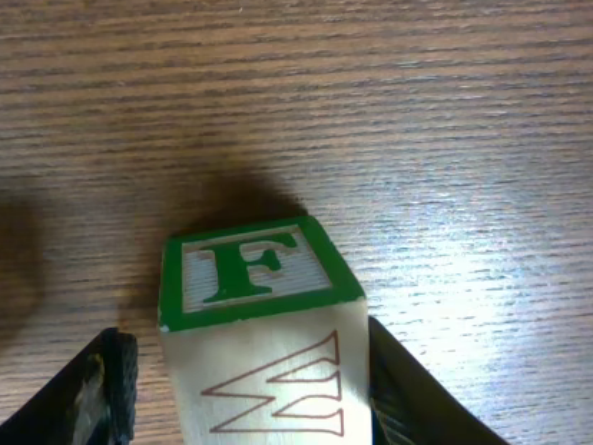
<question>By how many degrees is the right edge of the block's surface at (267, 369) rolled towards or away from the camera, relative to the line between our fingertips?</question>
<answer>4° away</answer>
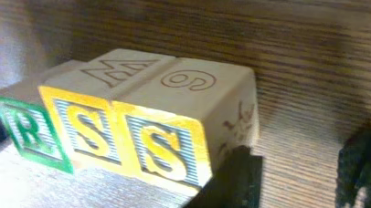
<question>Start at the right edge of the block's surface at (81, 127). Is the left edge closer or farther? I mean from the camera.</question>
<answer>Farther</answer>
